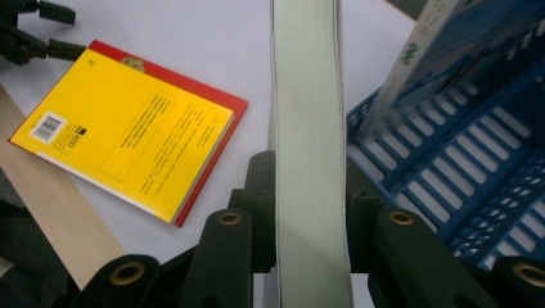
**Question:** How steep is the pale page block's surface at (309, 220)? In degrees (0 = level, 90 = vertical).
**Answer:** 7 degrees.

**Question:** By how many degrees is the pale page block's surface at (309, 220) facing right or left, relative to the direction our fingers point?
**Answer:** 0 degrees.

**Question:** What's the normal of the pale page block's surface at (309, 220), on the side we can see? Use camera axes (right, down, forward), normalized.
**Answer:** (0.00, -0.21, -0.98)

